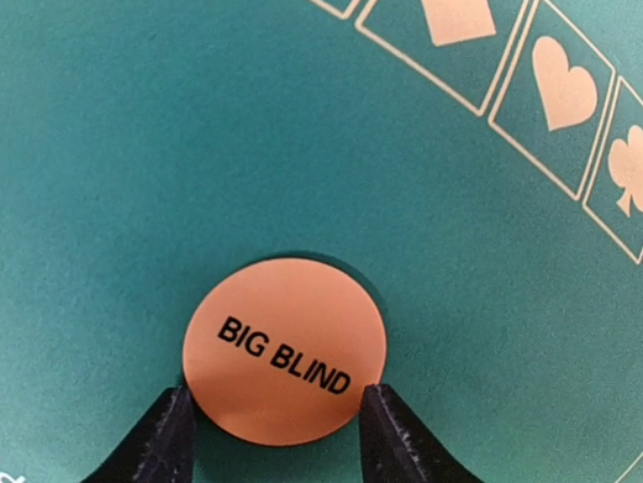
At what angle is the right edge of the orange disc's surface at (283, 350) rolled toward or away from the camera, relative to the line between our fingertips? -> away by 5°
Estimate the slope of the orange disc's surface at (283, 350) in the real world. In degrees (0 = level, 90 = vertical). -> 4°
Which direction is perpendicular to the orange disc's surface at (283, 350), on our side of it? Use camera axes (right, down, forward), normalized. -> (0.18, 0.02, -0.98)
